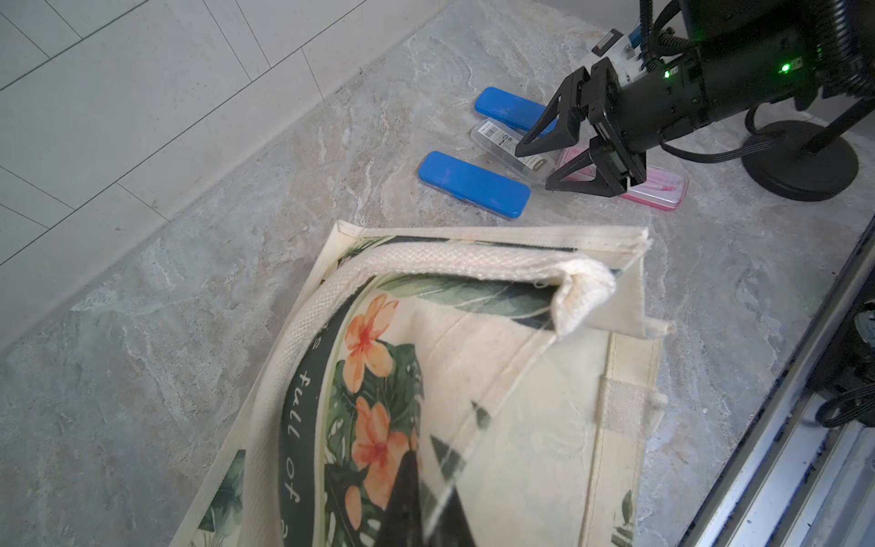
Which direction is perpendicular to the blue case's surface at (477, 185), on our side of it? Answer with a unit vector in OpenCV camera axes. x=-0.07, y=-0.40, z=-0.91
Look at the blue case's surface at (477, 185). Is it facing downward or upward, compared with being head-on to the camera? up
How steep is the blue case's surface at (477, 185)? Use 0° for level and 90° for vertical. 1°
